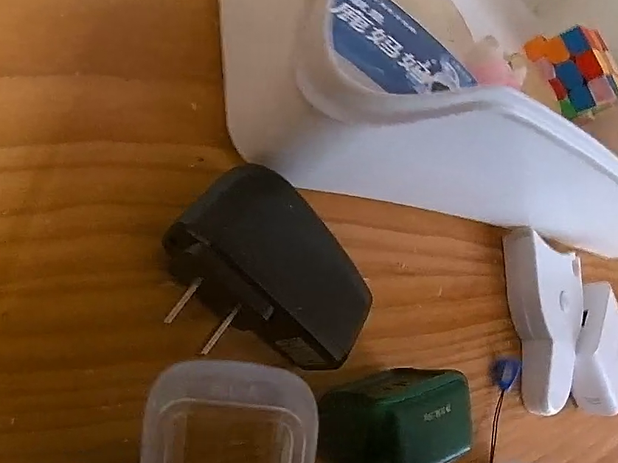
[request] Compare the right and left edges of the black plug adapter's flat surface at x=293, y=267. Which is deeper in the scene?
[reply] right
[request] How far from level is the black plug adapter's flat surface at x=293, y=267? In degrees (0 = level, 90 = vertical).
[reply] 6°
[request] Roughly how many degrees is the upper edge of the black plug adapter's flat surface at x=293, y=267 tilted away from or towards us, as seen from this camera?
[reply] away by 15°
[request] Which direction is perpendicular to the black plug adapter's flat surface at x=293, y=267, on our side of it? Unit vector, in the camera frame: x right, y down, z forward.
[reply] (0.58, -0.29, -0.76)
